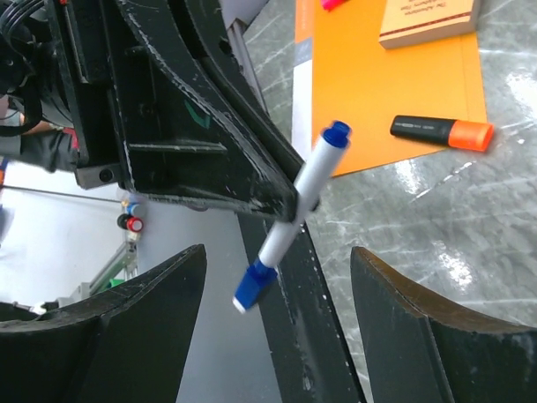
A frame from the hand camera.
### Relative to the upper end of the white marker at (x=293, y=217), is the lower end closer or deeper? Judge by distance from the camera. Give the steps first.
Ends: lower (x=239, y=311); upper (x=345, y=124)
Axis, upper to lower (right, down, forward): (-0.34, 0.71, 0.62)
Result: Deeper.

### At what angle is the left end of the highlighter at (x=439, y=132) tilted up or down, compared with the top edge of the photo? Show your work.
Ends: left (x=391, y=125); right (x=491, y=139)
Result: Up by 8 degrees.

